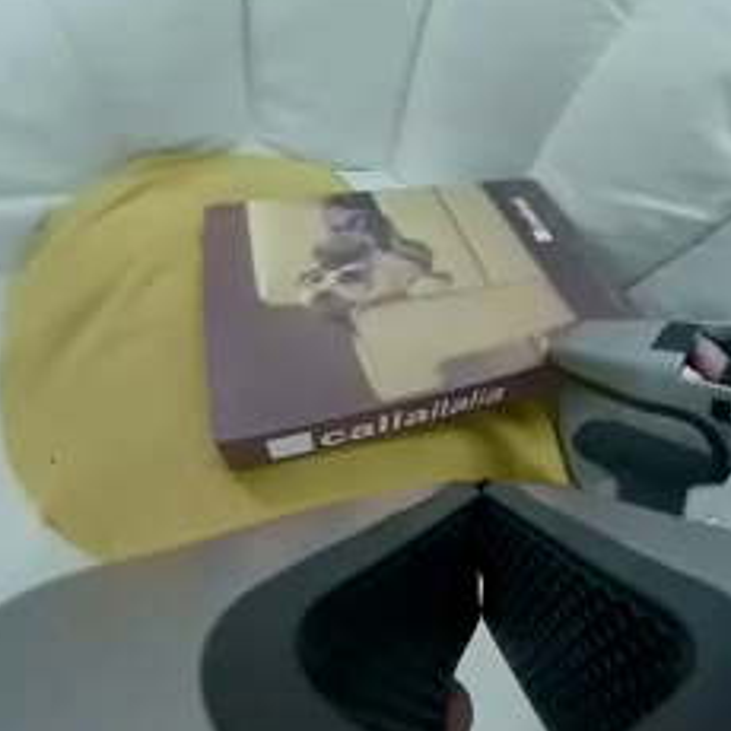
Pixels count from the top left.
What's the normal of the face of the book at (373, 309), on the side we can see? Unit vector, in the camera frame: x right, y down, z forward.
x=0.02, y=-0.53, z=-0.85
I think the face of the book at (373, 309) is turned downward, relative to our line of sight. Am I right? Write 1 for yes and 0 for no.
0
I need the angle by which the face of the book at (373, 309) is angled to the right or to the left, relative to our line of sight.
3° right.
